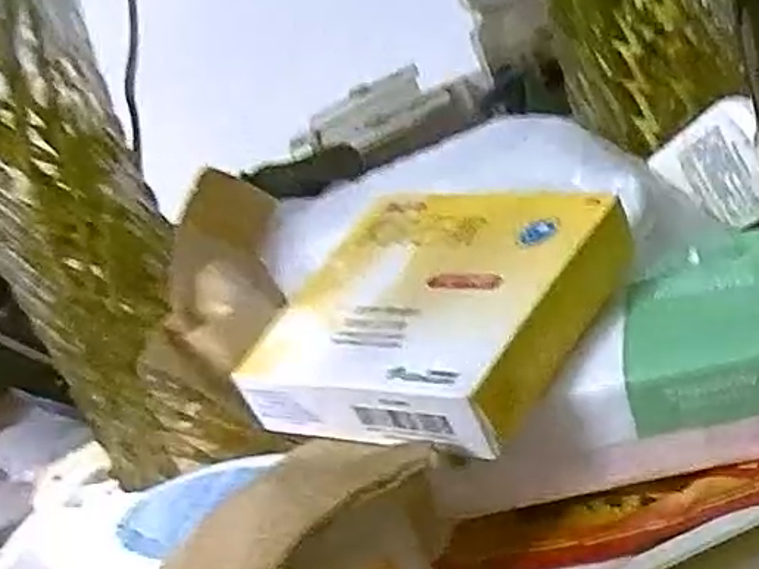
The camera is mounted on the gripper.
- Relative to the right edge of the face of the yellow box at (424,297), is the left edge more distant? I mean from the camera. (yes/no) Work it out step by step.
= Normal (right, down, forward): [-0.42, -0.75, -0.51]
Result: Yes
